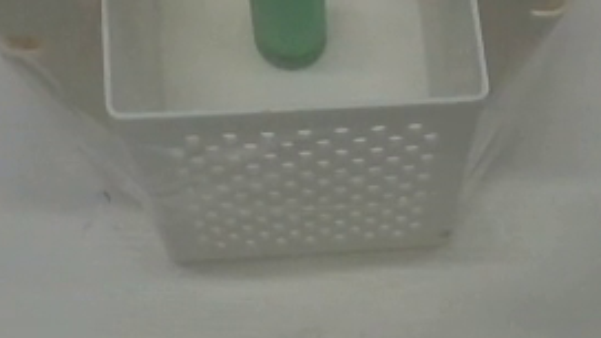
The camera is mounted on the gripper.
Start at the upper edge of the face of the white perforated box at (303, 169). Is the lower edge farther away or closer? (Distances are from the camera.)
farther away
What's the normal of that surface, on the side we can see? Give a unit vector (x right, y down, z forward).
[0.07, 0.85, -0.53]
